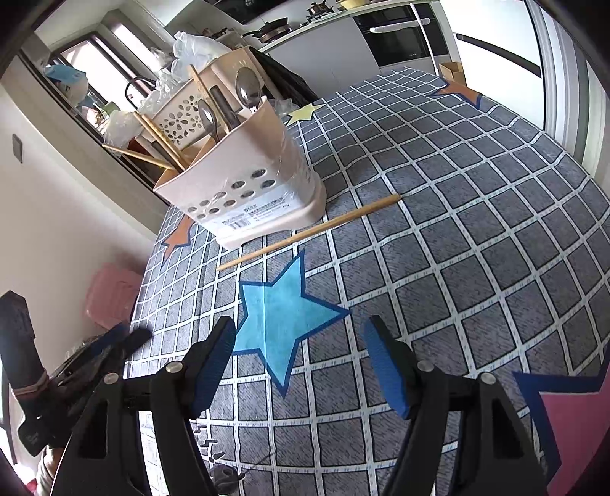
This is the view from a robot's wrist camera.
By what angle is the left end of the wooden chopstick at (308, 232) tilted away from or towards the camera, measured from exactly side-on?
24 degrees away from the camera
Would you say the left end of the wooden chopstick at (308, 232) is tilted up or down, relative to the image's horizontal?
down
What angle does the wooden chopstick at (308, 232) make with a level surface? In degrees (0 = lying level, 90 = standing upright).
1 degree
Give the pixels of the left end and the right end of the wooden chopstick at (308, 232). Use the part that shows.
(217, 271) and (400, 197)
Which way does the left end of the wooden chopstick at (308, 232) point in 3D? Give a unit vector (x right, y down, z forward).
(-0.87, 0.33, 0.37)
